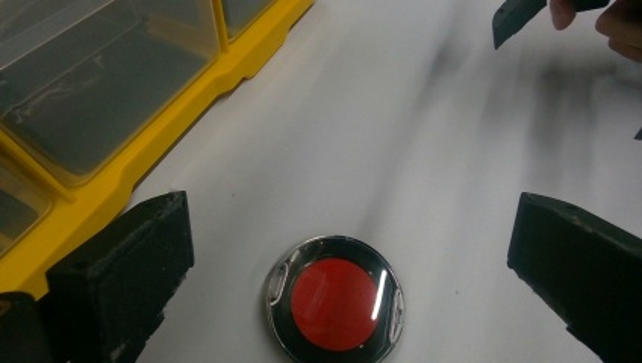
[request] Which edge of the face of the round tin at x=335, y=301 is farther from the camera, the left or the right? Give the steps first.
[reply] Normal (right, down, forward): x=0.11, y=-0.51, z=-0.85
Result: Right.
